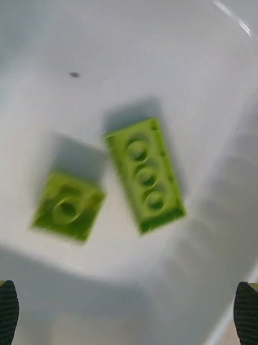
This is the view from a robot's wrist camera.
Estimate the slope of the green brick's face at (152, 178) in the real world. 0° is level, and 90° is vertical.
4°
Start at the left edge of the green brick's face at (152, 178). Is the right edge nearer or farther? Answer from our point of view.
farther
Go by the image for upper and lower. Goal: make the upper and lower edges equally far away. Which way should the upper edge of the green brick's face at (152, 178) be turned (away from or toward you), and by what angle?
turn it away from me by 15°
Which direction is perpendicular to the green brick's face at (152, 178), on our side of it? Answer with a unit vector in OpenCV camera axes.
(0.12, 0.23, -0.97)
